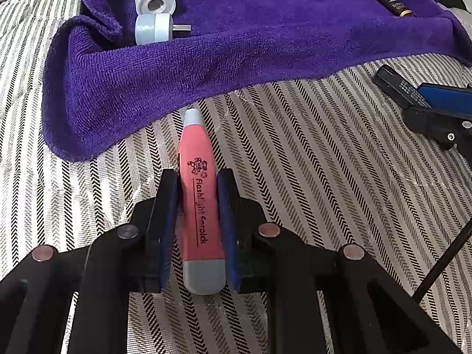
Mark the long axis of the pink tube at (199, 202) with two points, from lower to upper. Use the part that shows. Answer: (204, 294) and (194, 108)
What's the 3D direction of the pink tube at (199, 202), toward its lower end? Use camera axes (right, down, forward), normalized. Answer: (0.11, 0.94, -0.32)
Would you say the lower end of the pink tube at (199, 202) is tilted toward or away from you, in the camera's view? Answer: toward
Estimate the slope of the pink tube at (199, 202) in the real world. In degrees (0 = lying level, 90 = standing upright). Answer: 4 degrees
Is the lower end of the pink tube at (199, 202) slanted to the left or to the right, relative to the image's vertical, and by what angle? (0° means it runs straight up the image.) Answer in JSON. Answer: {"direction": "right", "degrees": 3}
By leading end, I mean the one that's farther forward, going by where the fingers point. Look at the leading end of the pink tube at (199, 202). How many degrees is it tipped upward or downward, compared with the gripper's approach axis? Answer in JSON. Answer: {"direction": "up", "degrees": 41}
